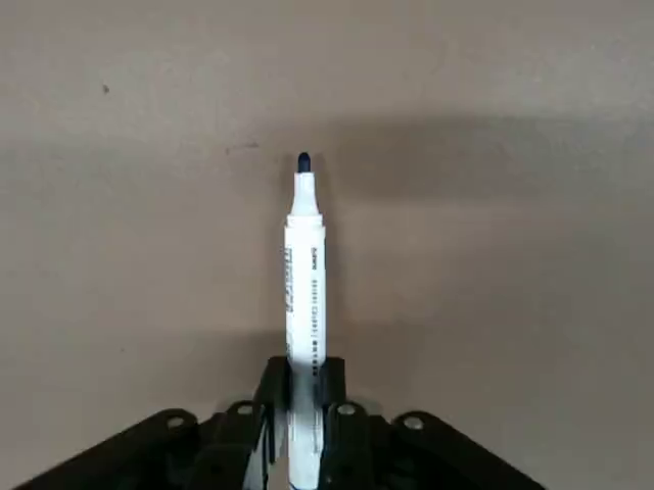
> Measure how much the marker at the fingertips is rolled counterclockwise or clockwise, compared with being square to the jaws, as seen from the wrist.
clockwise by 1 degree
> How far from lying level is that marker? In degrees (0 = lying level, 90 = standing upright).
7 degrees
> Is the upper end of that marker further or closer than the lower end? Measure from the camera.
closer
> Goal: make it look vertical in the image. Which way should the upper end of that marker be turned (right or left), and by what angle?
0 degrees
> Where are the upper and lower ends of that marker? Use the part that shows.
<305, 153> and <304, 489>
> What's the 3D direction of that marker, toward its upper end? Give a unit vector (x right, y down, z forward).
x=0.01, y=-0.99, z=-0.13
